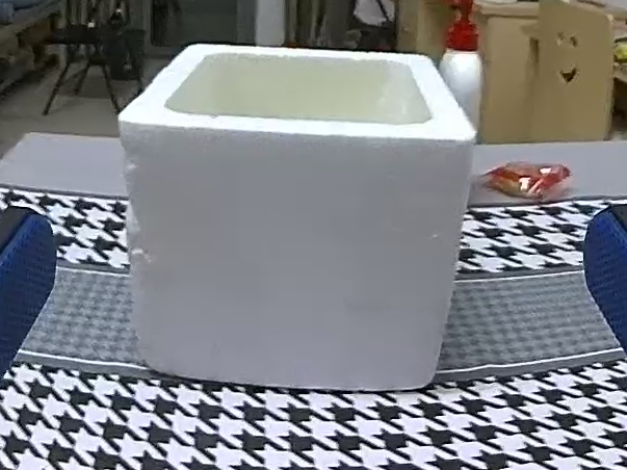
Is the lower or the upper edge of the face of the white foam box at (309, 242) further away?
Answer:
The lower edge
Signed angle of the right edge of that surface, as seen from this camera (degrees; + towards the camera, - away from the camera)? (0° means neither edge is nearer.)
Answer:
2
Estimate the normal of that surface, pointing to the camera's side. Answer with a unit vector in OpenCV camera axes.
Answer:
[-0.03, 0.48, -0.88]
